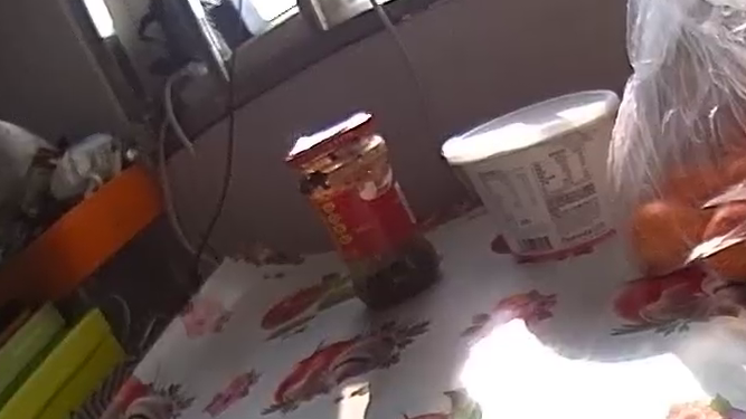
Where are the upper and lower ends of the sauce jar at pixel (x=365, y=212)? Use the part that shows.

(x=326, y=124) and (x=405, y=300)

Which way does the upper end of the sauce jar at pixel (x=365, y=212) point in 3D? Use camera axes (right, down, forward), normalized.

[-0.41, -0.89, -0.20]

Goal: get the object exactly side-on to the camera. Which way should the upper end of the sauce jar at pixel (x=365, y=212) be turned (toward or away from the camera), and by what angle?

turn it away from the camera by 12 deg

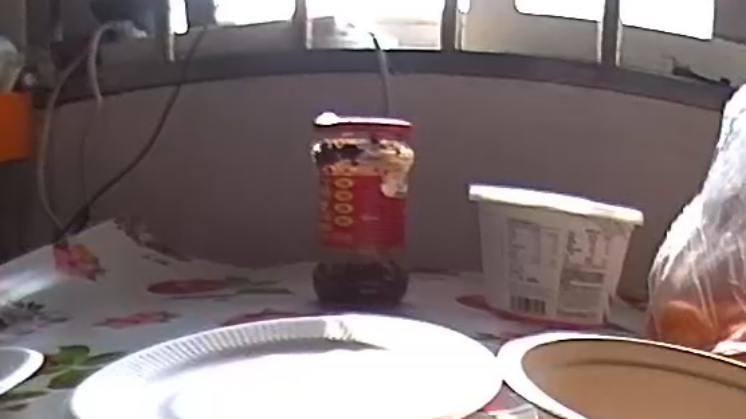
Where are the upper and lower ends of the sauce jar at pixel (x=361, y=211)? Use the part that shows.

(x=367, y=115) and (x=356, y=308)

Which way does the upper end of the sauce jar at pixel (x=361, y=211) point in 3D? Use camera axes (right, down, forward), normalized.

[0.06, -1.00, -0.08]

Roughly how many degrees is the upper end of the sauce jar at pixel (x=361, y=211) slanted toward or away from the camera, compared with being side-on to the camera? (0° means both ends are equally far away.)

toward the camera by 5 deg

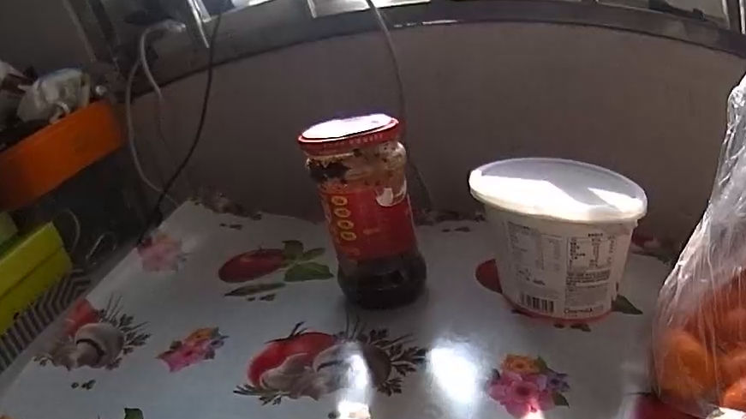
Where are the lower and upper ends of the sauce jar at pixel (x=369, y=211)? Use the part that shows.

(x=387, y=307) and (x=348, y=117)

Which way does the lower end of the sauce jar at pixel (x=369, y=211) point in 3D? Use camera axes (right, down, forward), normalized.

[0.16, 0.93, 0.34]

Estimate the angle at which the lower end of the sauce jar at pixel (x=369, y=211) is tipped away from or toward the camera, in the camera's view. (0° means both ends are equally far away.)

away from the camera by 21 deg

